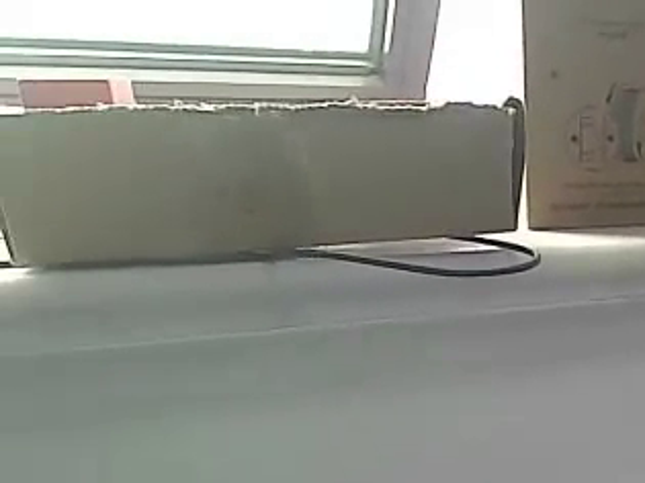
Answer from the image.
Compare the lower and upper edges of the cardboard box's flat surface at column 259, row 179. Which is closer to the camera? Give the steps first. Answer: Normal (right, down, forward): [0.12, 0.19, -0.97]
Result: The upper edge.
